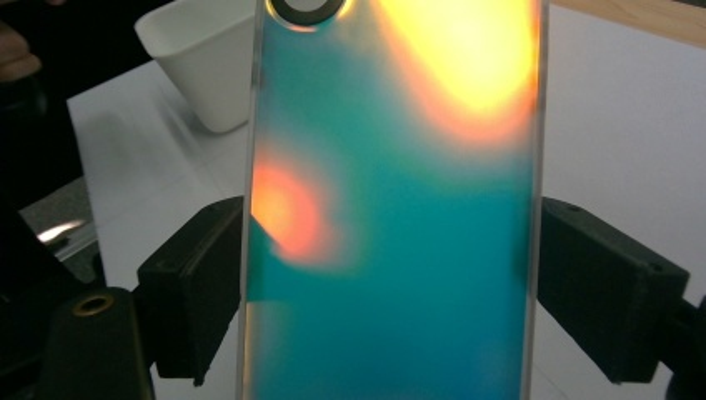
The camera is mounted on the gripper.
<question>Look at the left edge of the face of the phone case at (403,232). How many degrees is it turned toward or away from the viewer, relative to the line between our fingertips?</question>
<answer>away by 3°</answer>
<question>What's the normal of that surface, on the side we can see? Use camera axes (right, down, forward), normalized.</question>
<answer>(-0.05, 0.05, -1.00)</answer>
